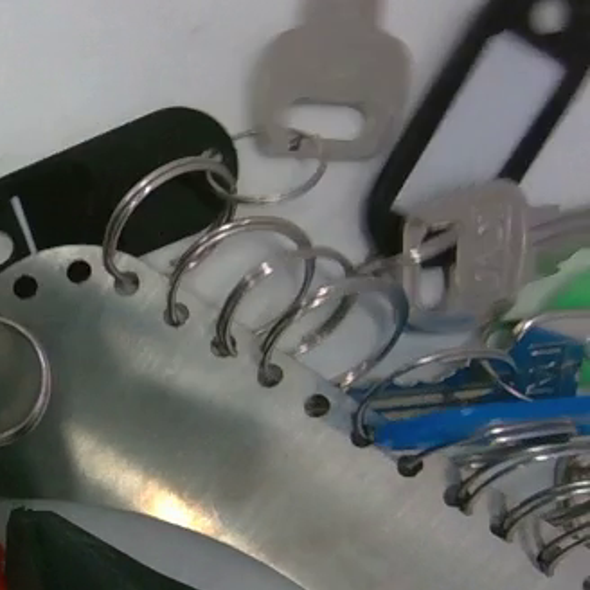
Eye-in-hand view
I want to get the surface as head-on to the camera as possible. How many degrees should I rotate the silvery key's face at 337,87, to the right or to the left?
Turn it left by 27°
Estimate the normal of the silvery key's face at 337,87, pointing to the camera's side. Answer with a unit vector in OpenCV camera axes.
[0.42, 0.06, -0.90]
